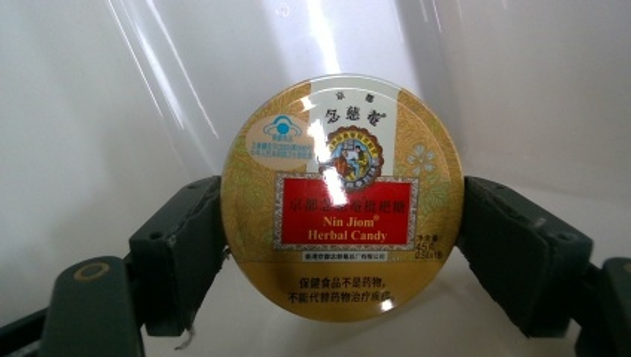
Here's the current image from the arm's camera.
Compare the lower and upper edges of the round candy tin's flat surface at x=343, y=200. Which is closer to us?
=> upper
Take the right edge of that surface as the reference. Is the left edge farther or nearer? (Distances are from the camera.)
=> nearer
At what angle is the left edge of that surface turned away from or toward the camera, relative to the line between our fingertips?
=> toward by 5°
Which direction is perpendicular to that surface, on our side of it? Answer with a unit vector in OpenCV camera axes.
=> [0.10, 0.20, -0.97]
